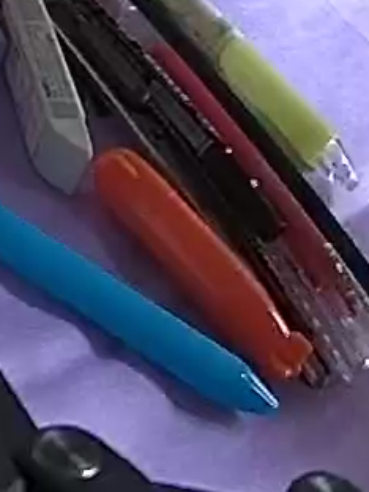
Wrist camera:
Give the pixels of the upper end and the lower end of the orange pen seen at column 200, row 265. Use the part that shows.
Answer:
column 103, row 150 and column 292, row 382
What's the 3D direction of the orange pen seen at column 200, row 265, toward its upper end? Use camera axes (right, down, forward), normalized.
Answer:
(-0.66, -0.74, 0.14)
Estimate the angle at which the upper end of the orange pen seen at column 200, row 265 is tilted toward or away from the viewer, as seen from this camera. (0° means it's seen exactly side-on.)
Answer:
7 degrees away.
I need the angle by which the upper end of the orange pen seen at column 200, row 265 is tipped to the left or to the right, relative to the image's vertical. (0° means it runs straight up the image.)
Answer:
39 degrees left.
